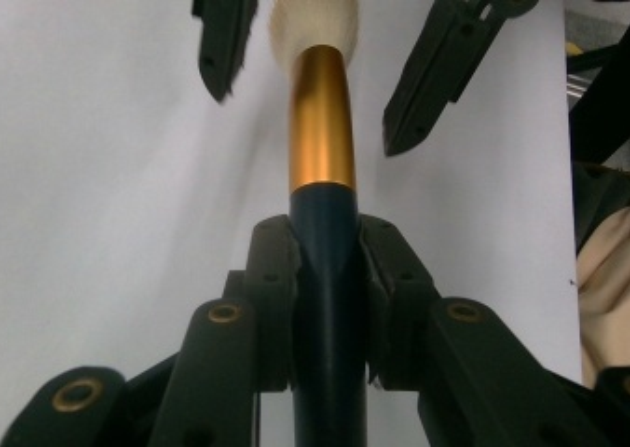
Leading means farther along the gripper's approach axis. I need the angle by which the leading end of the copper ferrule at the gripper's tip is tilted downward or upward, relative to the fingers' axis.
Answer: up by 50°
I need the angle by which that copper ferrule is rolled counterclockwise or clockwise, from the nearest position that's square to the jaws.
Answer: 0°
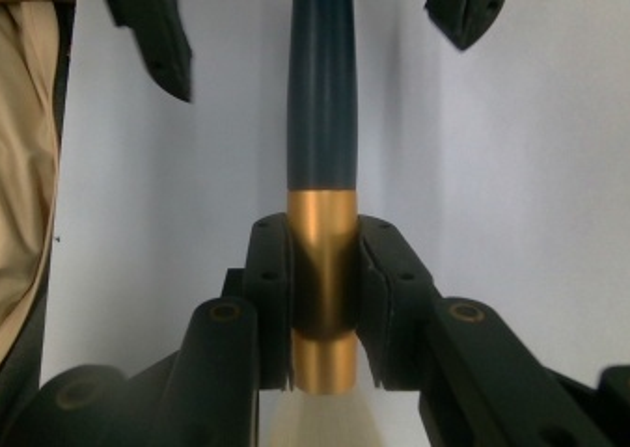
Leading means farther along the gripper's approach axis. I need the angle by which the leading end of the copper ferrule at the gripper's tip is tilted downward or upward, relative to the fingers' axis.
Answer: up by 74°
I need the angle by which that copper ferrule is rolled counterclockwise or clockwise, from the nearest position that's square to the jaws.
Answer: 0°
